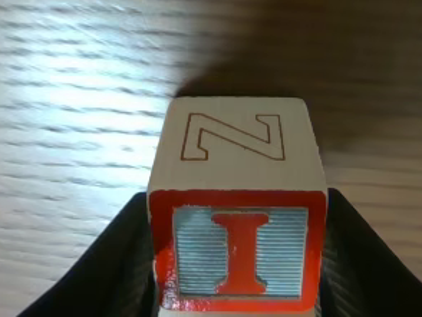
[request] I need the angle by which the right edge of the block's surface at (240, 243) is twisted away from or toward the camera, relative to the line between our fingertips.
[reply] Toward by 1 degree
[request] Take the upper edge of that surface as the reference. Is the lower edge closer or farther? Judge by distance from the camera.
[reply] Farther
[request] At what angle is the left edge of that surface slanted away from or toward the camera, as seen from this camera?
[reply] 0 degrees
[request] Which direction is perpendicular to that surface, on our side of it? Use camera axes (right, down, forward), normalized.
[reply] (-0.06, 0.48, -0.87)
